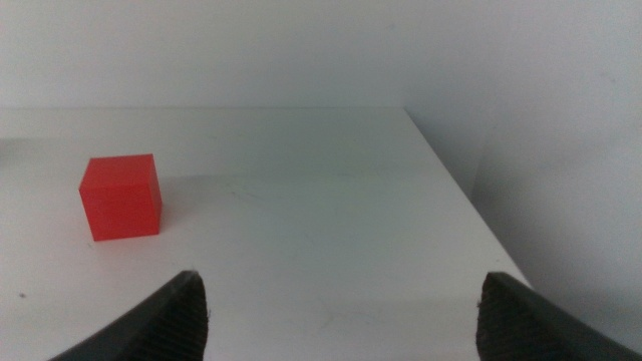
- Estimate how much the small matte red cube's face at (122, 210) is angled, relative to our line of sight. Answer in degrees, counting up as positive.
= -37
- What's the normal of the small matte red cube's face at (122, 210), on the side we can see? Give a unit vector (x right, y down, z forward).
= (0.24, 0.55, -0.80)
